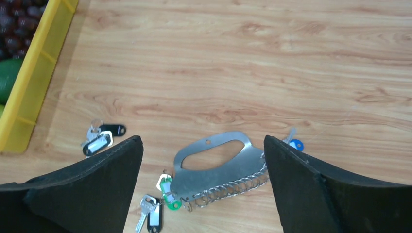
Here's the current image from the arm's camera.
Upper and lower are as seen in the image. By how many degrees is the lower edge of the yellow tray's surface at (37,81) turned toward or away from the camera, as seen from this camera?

Away from the camera by 8 deg.

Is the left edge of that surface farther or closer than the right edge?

Closer.

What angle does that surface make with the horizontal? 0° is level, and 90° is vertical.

78 deg.

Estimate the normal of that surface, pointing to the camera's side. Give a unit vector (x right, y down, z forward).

x=0.99, y=0.11, z=0.13

